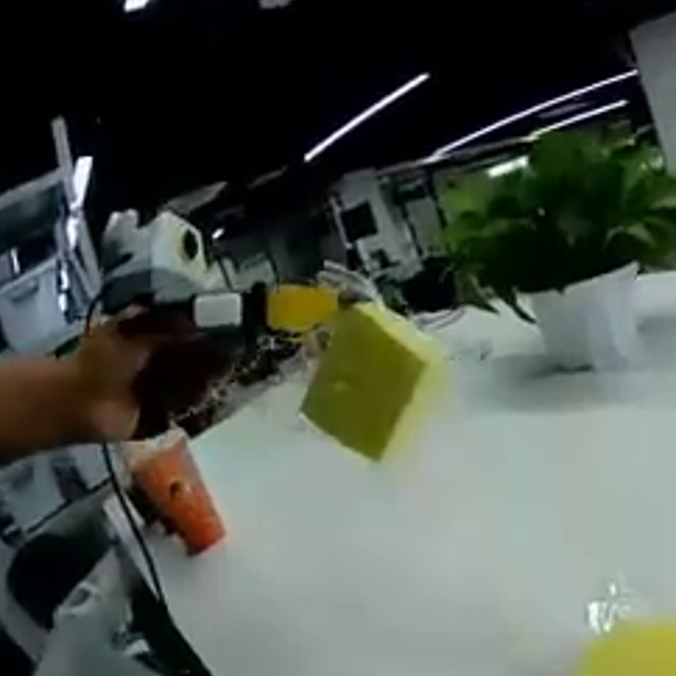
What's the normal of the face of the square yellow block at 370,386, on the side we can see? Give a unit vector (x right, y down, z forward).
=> [-0.53, 0.03, -0.85]
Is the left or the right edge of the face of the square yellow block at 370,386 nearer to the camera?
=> Right
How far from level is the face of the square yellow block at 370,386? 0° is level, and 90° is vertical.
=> 75°
